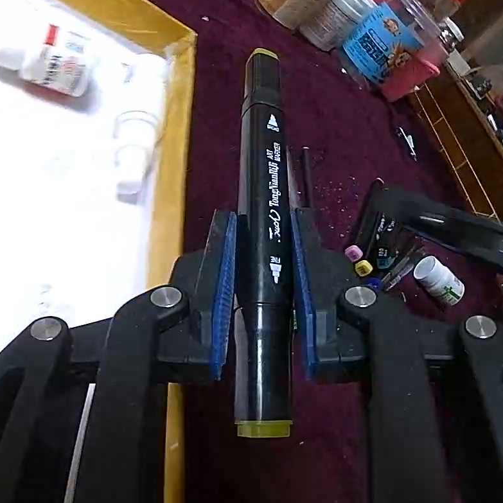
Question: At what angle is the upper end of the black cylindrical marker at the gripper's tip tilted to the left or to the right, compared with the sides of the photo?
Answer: 0°.

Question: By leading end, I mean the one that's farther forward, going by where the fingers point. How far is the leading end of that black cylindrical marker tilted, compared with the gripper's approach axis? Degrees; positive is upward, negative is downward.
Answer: 31

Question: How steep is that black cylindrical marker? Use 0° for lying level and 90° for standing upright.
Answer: 5°.

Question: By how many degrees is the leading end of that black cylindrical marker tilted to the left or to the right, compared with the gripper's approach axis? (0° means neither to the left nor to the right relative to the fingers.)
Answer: 0°.

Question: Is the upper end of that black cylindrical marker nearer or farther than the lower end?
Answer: Farther.

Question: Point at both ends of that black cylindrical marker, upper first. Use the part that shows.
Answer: <261, 48> and <263, 439>

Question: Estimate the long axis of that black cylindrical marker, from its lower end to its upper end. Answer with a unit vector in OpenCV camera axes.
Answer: (0.01, -0.91, 0.42)

